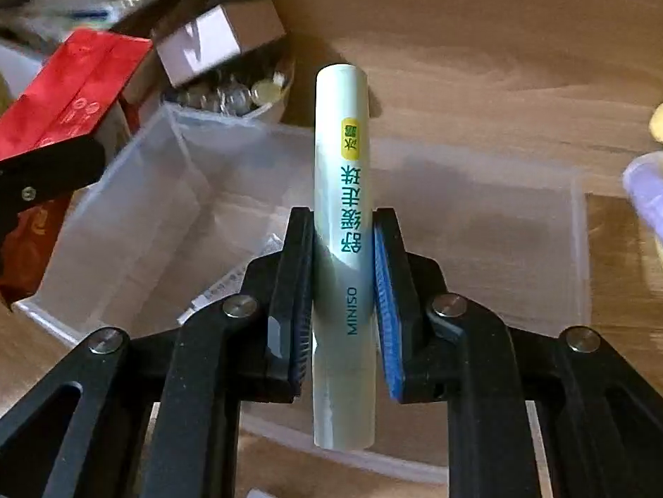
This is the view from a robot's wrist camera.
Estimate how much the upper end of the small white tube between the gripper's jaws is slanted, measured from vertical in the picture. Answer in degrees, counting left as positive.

1

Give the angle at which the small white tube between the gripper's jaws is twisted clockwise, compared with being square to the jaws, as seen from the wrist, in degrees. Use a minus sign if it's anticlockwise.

-1

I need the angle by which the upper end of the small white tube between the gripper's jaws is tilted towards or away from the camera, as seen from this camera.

2 deg away from the camera

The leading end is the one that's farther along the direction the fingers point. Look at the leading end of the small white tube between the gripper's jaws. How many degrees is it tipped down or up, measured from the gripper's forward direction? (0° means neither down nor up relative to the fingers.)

54 deg up

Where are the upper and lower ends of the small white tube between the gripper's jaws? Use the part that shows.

[339, 64] and [345, 450]

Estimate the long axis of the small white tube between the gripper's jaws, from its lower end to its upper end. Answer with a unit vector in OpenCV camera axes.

[-0.01, -1.00, 0.05]

